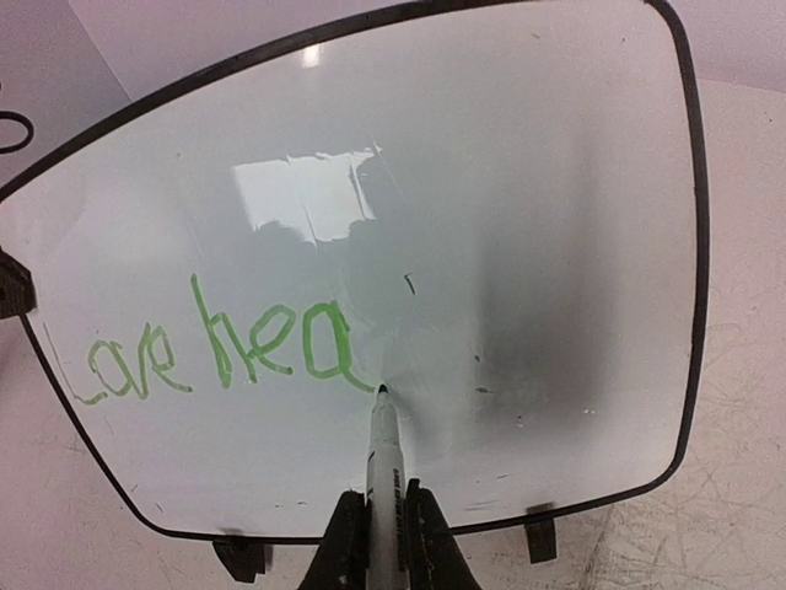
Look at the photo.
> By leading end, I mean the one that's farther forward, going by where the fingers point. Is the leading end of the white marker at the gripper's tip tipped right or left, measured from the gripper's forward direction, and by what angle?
0°
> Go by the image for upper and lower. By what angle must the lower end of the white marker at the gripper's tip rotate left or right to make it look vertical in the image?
turn it 1° left
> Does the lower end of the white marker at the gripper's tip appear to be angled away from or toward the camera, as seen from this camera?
toward the camera
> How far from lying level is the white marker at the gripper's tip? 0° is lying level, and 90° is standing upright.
44°
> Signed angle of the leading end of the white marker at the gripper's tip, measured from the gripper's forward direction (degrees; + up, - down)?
-18
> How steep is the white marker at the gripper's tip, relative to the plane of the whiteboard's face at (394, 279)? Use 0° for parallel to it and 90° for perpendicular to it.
76°
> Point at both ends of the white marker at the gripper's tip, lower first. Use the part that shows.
(388, 589) and (384, 386)
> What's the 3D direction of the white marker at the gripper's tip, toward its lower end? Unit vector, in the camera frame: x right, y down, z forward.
x=0.03, y=0.15, z=-0.99
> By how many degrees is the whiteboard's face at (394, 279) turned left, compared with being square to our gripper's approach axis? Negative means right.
5
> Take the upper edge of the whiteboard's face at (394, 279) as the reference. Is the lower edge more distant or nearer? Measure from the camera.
more distant
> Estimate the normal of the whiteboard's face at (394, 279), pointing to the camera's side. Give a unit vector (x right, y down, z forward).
x=-0.07, y=0.36, z=-0.93
